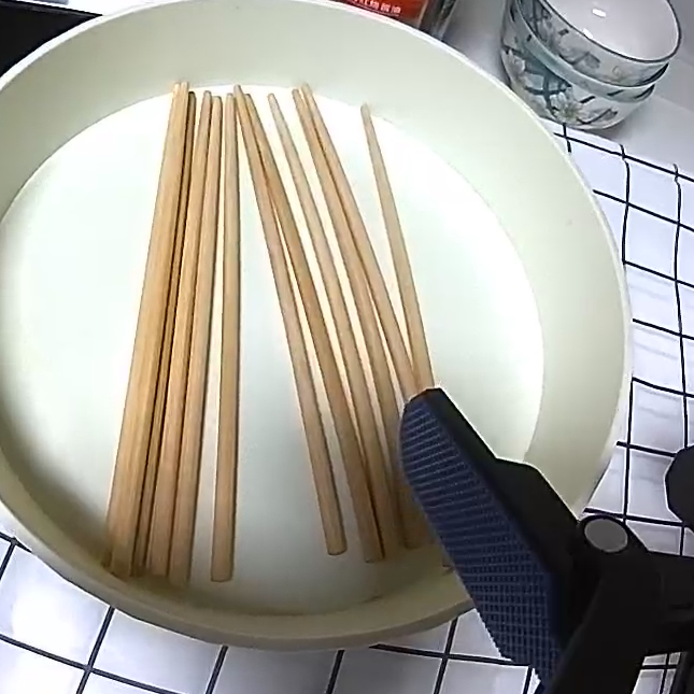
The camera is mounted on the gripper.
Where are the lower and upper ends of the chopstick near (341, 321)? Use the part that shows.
(395, 551) and (271, 92)
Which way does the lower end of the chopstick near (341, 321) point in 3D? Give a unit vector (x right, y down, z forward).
x=0.25, y=0.91, z=-0.33
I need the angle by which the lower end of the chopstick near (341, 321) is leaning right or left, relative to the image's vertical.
Right by 15 degrees.
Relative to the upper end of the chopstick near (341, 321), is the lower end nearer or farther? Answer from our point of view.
Nearer.
